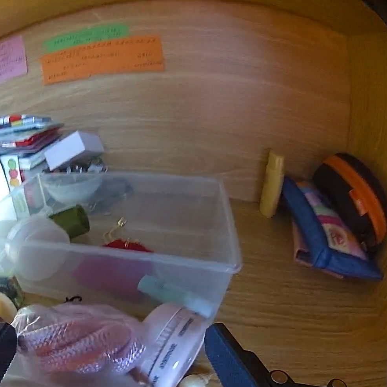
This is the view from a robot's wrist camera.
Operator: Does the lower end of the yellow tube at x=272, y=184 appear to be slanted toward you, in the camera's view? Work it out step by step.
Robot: Ends: lower x=265, y=217; upper x=277, y=152
Axis, upper to lower (right, down, forward): (-0.07, 0.90, 0.44)
Result: Nope
